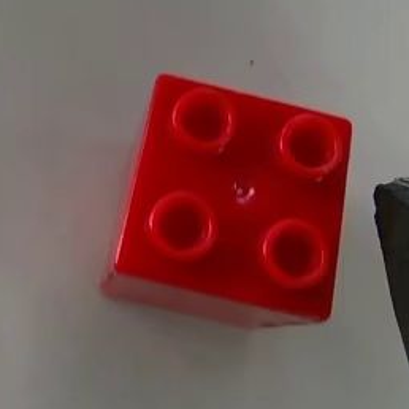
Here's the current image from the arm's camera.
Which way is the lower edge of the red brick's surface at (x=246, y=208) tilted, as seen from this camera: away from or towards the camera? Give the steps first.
Normal (right, down, forward): [0.15, -0.22, -0.96]
Result: Towards the camera.
